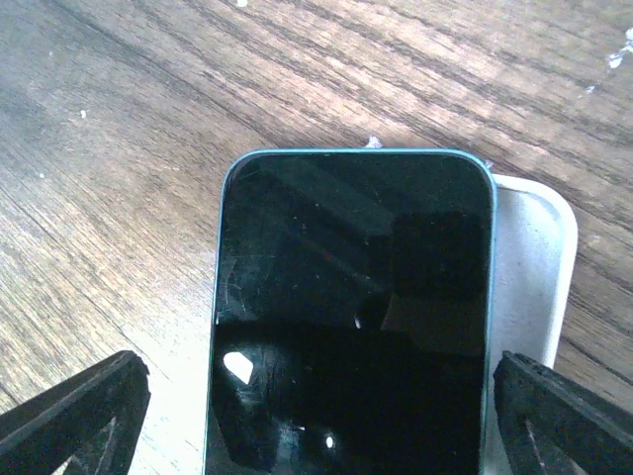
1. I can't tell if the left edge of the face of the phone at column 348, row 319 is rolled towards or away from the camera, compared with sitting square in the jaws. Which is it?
away from the camera
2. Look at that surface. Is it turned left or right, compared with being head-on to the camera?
left
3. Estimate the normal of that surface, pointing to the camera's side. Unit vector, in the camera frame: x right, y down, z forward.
[-0.23, -0.04, -0.97]
